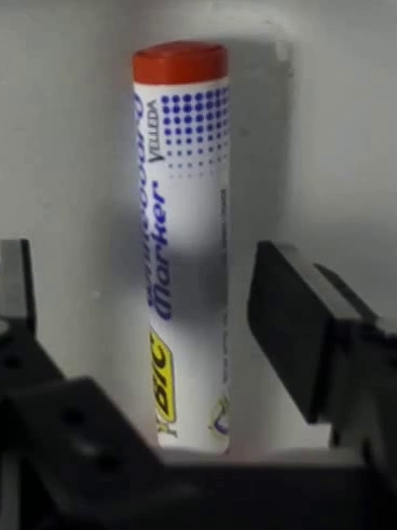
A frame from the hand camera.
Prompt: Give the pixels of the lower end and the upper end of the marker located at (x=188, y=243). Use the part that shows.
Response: (x=198, y=451) and (x=178, y=41)

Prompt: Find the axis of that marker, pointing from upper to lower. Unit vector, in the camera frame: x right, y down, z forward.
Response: (0.03, 0.91, 0.41)

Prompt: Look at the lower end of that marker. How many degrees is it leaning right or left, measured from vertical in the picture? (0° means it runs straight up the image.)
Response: Right by 3°

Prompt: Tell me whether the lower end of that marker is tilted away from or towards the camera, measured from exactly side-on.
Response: Away

